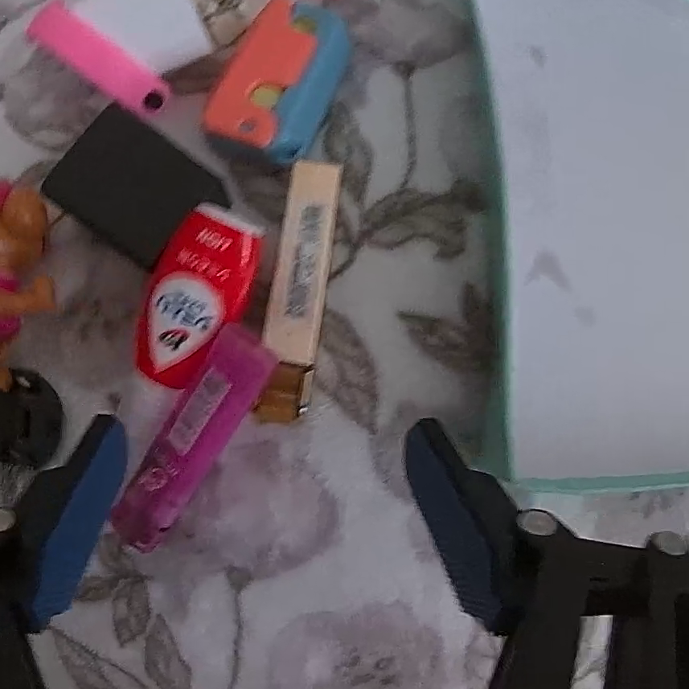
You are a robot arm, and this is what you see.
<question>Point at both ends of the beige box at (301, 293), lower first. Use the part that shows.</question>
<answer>(287, 424) and (314, 161)</answer>
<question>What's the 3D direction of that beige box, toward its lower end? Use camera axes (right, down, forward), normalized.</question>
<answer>[-0.09, 0.99, -0.12]</answer>
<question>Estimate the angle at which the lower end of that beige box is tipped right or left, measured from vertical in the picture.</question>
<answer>6° left.</answer>
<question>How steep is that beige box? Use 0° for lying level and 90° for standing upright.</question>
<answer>1°.</answer>
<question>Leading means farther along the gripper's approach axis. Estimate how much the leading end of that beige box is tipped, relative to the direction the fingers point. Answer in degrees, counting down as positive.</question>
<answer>-63</answer>
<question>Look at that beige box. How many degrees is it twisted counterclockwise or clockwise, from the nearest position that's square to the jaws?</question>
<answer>8° clockwise.</answer>
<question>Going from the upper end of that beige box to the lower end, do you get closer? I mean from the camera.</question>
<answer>Yes.</answer>
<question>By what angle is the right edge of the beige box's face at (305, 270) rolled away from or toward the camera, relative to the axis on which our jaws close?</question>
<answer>5° toward the camera.</answer>
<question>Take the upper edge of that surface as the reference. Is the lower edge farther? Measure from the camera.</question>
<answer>No.</answer>
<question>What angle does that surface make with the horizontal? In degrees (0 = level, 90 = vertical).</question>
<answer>4°.</answer>
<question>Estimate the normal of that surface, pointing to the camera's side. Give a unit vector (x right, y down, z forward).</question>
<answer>[0.09, -0.13, -0.99]</answer>
